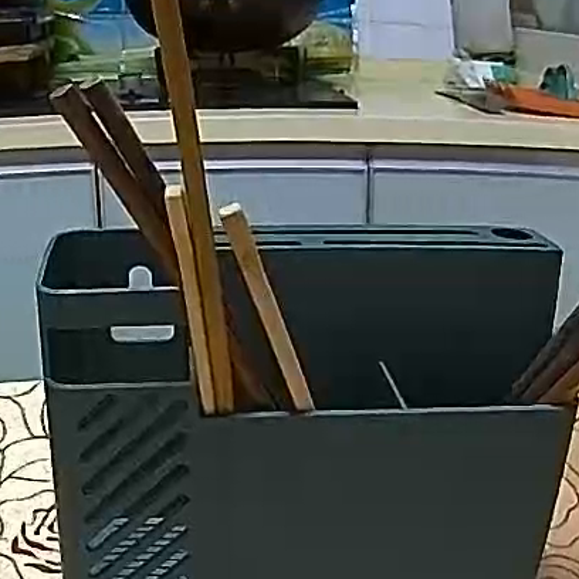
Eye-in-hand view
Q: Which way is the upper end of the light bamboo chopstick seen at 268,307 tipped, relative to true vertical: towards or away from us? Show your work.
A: Ends: upper 228,204; lower 306,412
Axis, lower to upper (right, down, forward): (-0.25, -0.73, -0.63)
Up: (0.03, -0.95, -0.32)
Result: Towards us
